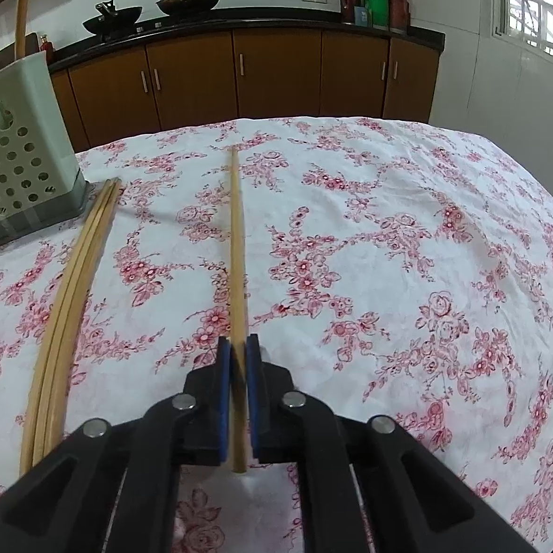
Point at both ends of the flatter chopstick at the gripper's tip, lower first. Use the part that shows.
[240, 472] and [235, 147]
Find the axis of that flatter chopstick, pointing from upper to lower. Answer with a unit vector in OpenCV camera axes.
x=0.10, y=0.75, z=-0.65
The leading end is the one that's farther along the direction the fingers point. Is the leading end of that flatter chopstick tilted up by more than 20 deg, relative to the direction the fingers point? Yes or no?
yes
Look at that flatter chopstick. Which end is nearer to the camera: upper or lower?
the lower end
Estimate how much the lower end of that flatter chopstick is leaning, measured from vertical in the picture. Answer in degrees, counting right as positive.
1
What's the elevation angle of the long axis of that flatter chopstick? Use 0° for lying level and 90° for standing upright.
1 deg
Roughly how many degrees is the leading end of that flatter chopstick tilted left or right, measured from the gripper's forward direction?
1 deg left
